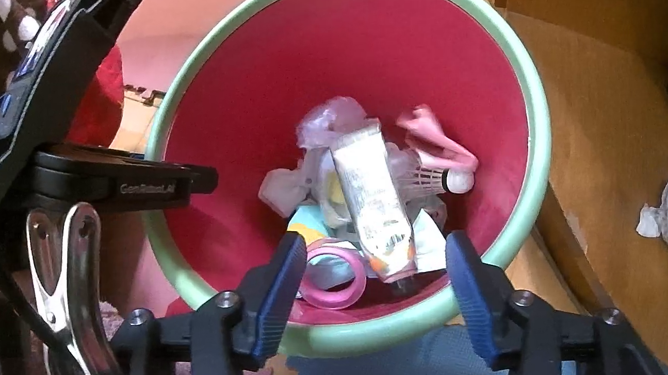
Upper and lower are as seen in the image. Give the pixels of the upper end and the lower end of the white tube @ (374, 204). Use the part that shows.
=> (351, 127) and (398, 280)
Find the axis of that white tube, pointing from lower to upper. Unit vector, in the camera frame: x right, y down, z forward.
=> (-0.23, -0.91, 0.35)
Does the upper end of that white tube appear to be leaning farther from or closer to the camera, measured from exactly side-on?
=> farther from the camera
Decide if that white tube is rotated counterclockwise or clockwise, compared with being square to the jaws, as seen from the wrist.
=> counterclockwise
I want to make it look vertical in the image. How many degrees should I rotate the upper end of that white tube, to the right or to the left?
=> turn it 17 degrees to the right
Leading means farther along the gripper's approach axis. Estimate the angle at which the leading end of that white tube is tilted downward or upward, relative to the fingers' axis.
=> 50 degrees upward
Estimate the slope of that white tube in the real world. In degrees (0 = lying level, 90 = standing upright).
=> 1 degree
